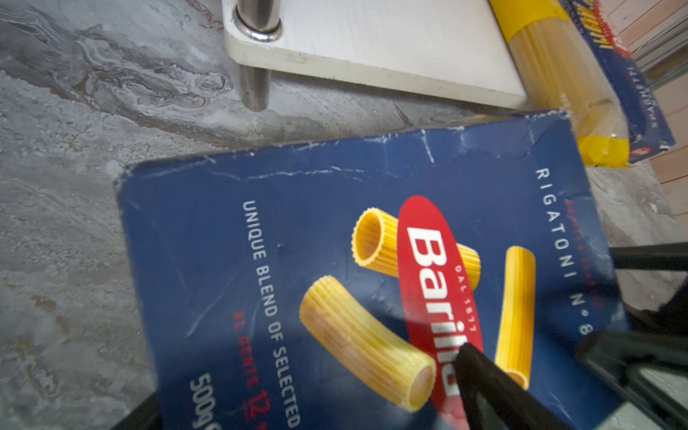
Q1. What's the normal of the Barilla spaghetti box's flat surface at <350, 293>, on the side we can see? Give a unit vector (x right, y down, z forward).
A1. (0.34, -0.20, -0.92)

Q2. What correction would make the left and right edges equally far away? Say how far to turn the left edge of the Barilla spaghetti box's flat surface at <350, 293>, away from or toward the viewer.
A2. turn it 22° away from the viewer

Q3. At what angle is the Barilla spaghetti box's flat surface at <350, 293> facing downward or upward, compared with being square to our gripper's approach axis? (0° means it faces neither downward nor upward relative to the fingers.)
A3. 37° up

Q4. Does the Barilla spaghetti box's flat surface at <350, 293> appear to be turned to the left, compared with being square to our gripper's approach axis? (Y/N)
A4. N

